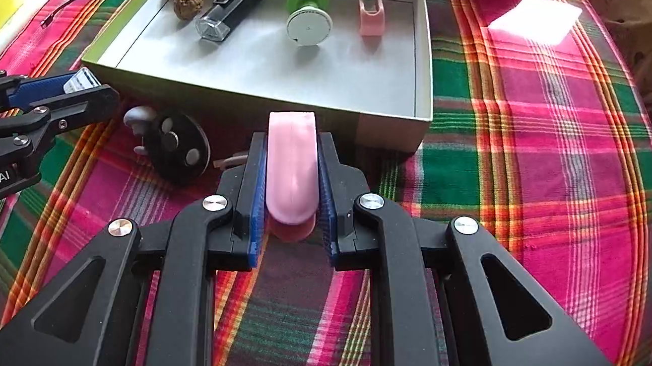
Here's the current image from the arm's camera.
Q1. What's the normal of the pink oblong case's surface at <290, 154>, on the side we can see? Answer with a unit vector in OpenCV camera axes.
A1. [0.03, -0.34, -0.94]

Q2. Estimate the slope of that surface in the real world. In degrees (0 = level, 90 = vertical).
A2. 2 deg

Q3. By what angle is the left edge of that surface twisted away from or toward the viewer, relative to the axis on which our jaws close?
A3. away from the viewer by 4 deg

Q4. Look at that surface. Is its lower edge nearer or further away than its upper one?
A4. nearer

